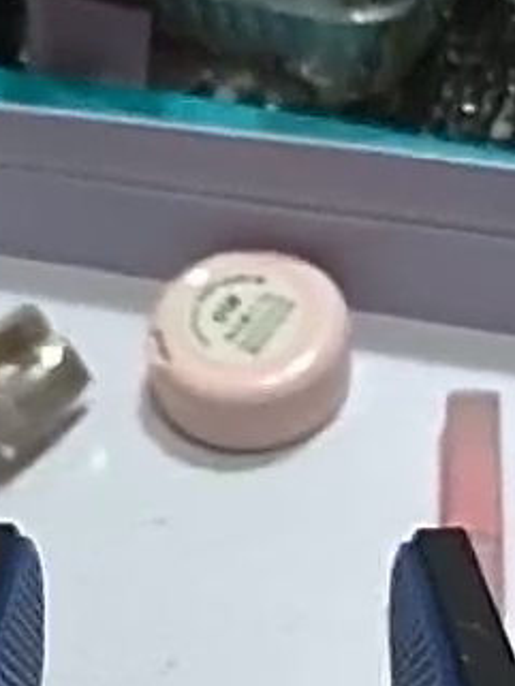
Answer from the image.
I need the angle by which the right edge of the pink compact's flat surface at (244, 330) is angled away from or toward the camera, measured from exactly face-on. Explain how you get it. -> Normal (right, down, forward): (-0.13, -0.60, -0.79)
Result: 10° toward the camera
